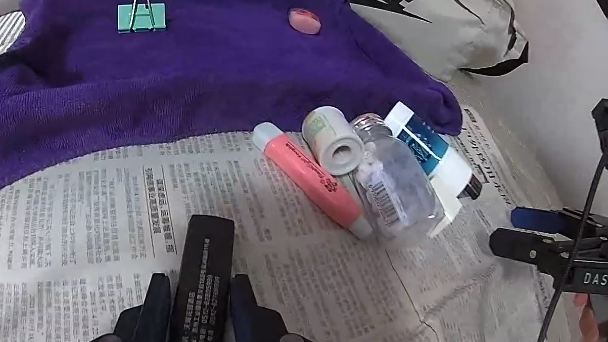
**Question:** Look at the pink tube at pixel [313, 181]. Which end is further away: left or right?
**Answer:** left

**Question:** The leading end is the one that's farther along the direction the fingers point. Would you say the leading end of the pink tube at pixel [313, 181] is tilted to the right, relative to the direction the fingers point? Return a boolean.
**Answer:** false

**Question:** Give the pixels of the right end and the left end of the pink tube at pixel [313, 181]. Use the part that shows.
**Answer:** [368, 237] and [254, 127]

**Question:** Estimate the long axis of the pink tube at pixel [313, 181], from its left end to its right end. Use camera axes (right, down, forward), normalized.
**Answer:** [0.72, 0.67, -0.19]

